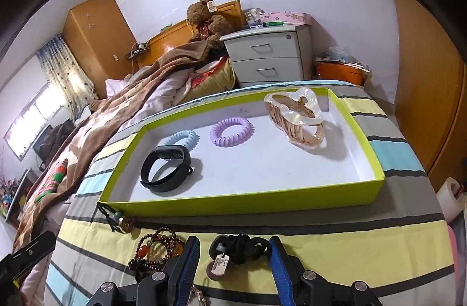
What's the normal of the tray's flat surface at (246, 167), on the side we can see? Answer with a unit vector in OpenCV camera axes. (-0.26, -0.71, -0.65)
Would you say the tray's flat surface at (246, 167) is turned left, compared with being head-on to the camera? Yes
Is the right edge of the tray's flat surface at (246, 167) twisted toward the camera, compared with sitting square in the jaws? Yes
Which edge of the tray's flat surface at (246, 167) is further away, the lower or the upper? The upper edge
